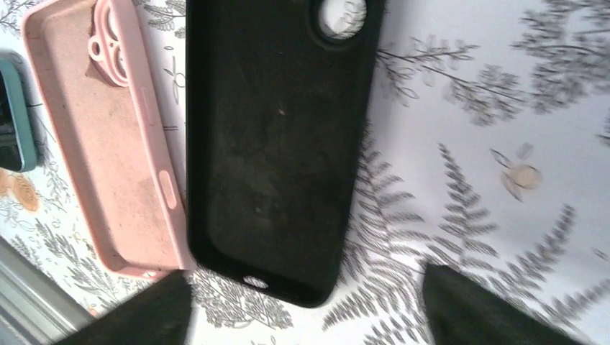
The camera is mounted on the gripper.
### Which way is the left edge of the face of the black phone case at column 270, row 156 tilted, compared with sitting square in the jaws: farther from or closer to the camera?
Farther.

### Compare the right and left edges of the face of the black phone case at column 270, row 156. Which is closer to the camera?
Right.

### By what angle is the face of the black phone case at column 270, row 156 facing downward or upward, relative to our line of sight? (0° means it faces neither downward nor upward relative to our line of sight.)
14° down.

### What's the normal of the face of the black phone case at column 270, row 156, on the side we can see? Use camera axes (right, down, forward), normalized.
x=-0.38, y=0.26, z=-0.89

